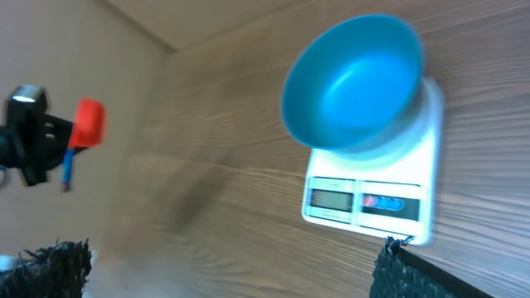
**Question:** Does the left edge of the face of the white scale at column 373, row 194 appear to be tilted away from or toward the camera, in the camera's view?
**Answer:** Away

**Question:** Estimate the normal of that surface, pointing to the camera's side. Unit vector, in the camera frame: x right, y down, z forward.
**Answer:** (-0.65, -0.24, -0.72)

